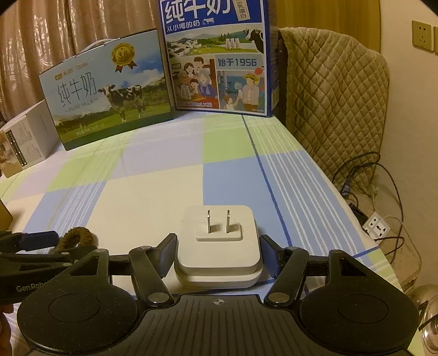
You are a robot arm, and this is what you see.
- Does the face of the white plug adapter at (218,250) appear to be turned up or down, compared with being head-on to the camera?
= up
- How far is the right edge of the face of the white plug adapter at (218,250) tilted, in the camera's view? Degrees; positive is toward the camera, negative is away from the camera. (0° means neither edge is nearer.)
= 2
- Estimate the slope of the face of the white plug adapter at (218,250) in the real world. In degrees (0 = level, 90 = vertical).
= 4 degrees
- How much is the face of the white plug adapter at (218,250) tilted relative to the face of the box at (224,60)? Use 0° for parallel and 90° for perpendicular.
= 87 degrees
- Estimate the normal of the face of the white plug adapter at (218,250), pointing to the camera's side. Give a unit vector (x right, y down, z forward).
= (-0.03, -0.81, -0.59)
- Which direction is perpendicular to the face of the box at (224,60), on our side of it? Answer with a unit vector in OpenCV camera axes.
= (-0.41, 0.59, -0.69)
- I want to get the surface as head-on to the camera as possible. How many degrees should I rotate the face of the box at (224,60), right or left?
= turn it right by 23 degrees
